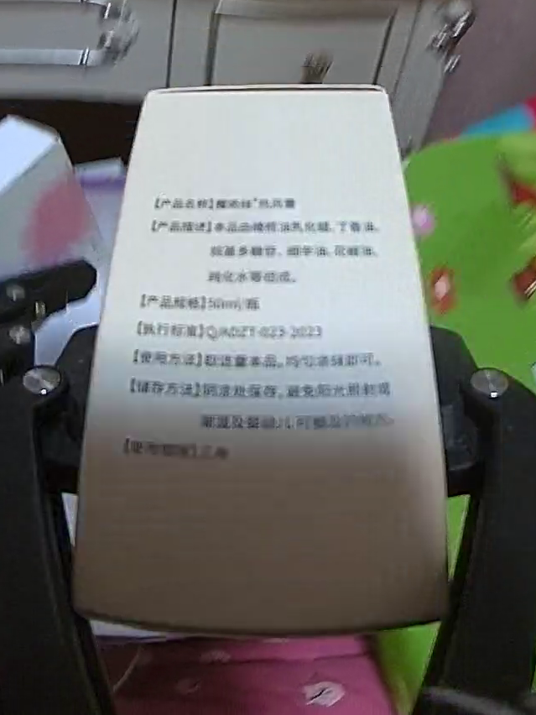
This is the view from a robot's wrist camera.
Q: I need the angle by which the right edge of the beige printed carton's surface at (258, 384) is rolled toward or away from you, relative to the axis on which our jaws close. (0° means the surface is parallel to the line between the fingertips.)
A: toward me by 1 deg
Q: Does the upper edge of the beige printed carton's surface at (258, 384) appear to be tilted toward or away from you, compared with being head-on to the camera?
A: away from me
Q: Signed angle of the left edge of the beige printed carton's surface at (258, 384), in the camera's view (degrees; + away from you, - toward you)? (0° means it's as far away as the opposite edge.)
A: 2
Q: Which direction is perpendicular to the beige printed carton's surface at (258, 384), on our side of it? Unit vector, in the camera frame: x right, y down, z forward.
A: [-0.01, -0.23, -0.97]
